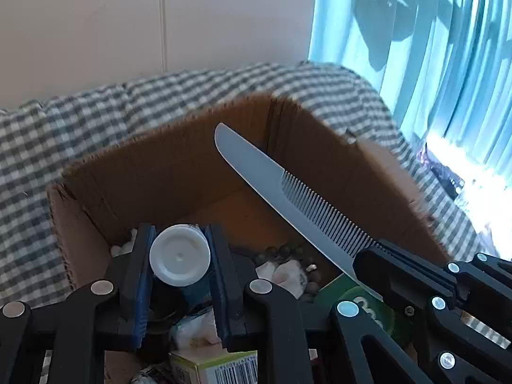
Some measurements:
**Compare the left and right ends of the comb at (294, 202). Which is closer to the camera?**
Right.

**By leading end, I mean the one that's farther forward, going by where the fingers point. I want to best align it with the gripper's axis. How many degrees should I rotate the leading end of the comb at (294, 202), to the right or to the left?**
Turn it right by 30°.

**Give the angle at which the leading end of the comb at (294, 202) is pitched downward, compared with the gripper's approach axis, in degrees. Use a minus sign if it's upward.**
-22

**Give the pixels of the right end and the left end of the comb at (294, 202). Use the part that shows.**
(371, 275) and (213, 130)

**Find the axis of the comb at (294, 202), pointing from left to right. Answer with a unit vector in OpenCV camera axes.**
(0.63, 0.61, -0.48)

